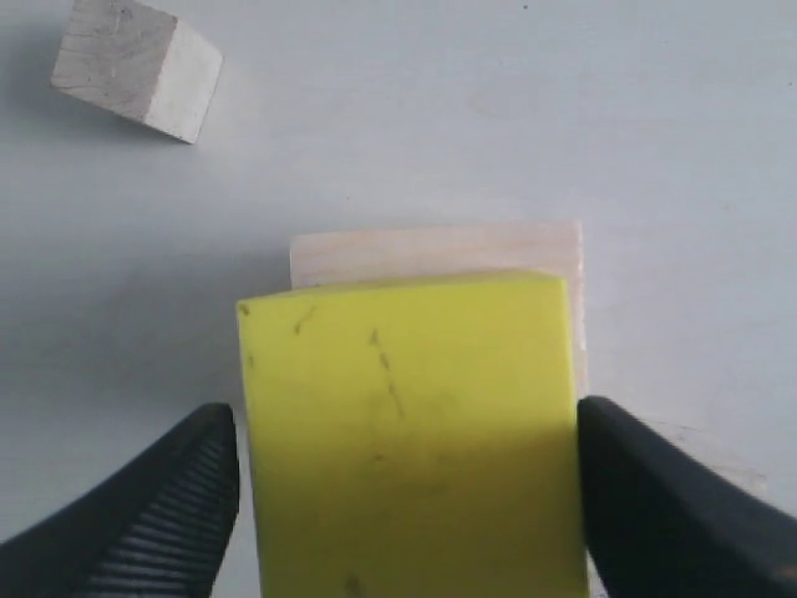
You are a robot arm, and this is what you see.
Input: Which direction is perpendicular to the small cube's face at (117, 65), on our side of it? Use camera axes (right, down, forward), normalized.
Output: x=-0.08, y=0.11, z=-0.99
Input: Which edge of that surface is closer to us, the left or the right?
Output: right
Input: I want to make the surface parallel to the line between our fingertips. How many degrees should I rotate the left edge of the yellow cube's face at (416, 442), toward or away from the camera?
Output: turn it toward the camera by 6°
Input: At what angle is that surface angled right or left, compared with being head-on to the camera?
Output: left by 4°
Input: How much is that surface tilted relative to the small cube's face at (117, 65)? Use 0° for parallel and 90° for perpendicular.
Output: 4°
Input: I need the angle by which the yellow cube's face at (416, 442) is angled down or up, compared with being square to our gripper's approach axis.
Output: up by 19°
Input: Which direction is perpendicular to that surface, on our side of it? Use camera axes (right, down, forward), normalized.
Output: x=-0.09, y=0.05, z=-0.99
